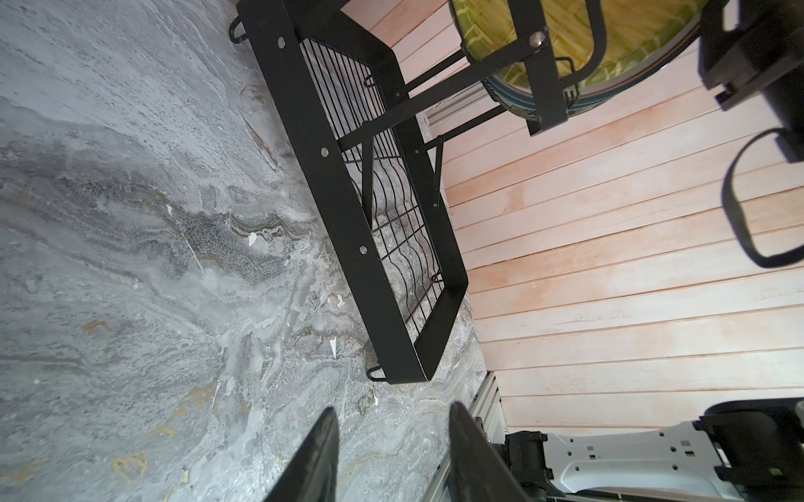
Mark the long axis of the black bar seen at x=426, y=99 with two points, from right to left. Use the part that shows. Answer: x=534, y=41 and x=338, y=145
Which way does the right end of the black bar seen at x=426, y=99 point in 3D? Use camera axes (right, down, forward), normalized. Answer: x=0.87, y=-0.21, z=-0.45
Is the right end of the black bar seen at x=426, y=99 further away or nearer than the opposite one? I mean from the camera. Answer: nearer
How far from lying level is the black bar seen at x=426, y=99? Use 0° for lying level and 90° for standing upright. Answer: 88°
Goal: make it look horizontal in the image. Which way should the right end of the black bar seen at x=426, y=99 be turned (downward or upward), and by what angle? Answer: turn it down by 28°
